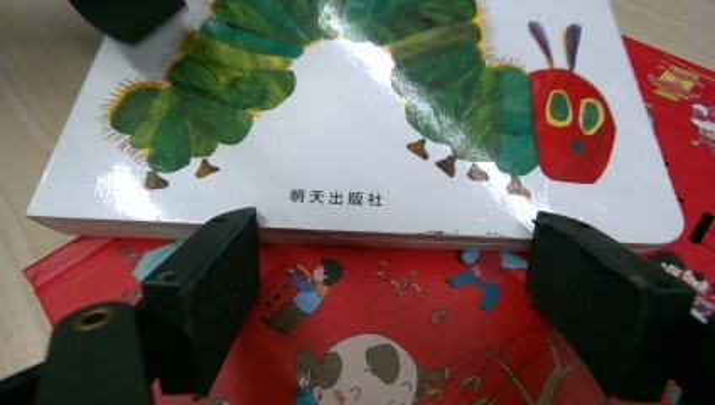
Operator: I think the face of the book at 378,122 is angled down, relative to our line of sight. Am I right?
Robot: Nope.
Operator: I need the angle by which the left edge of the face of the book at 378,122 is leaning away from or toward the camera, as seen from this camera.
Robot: Toward the camera by 5 degrees.
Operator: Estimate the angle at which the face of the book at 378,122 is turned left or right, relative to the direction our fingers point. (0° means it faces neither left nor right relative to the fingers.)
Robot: Right by 1 degree.
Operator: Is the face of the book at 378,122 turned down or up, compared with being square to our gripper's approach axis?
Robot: Up.
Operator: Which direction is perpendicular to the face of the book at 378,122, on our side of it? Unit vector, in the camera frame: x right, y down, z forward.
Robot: x=0.02, y=-0.38, z=-0.92
